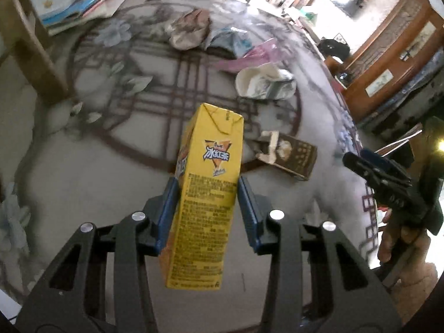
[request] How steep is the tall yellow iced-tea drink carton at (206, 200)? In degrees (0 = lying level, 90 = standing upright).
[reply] 9 degrees
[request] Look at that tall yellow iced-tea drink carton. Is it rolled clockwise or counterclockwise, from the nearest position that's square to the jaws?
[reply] clockwise
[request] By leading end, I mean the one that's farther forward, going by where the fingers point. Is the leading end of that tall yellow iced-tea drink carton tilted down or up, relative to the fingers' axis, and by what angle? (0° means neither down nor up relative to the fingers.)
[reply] 53 degrees up
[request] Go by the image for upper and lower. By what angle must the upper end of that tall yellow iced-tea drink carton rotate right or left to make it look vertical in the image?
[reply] turn it 10 degrees left
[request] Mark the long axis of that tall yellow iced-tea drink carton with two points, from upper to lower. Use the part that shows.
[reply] (221, 105) and (189, 292)
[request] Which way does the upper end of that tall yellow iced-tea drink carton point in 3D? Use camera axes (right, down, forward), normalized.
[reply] (0.14, -0.96, 0.22)
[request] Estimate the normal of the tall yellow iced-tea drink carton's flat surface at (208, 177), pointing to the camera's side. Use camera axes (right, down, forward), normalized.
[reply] (0.36, -0.19, -0.91)
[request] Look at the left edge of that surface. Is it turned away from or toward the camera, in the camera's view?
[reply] toward the camera
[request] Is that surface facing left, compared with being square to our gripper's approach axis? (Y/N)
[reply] N
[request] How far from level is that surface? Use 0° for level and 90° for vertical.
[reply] 7 degrees
